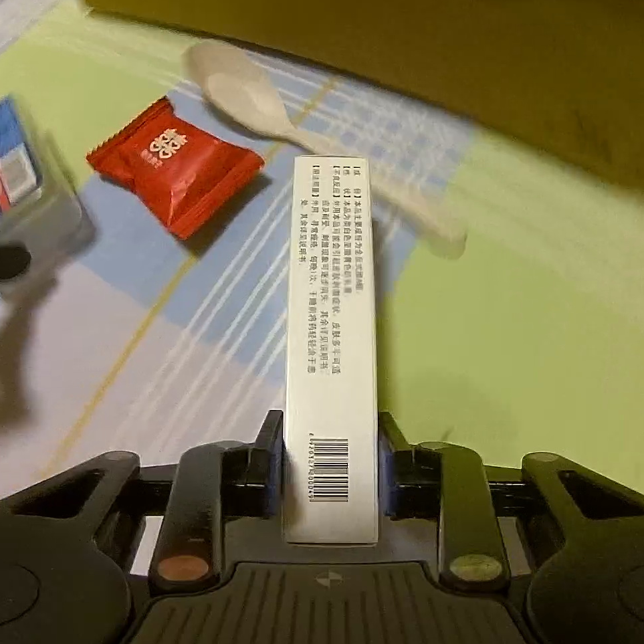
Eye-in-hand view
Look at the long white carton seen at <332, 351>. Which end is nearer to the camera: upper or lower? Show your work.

Ends: upper <331, 156>; lower <333, 544>
Axis, lower to upper (right, down, forward): x=0.00, y=-0.94, z=0.34
Result: lower

